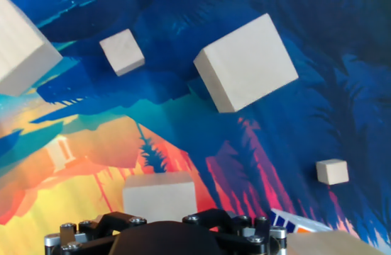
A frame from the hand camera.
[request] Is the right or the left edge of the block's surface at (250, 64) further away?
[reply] the right edge
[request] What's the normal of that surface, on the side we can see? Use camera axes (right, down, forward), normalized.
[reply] (0.13, 0.00, -0.99)
